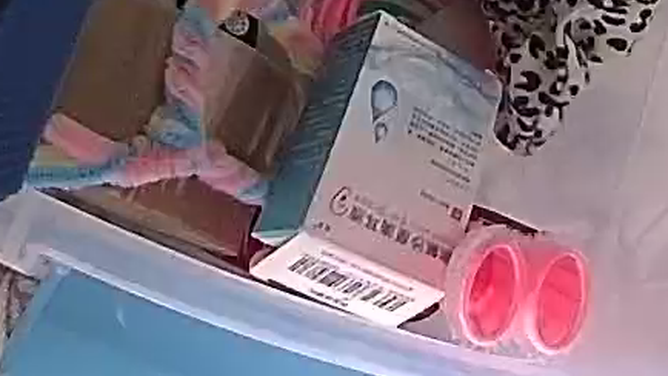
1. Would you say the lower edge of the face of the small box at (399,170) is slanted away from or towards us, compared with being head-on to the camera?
Towards.
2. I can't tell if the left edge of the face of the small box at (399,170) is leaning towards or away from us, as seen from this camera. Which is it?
Towards.
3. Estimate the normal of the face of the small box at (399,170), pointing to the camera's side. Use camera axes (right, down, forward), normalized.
x=0.47, y=-0.18, z=-0.86
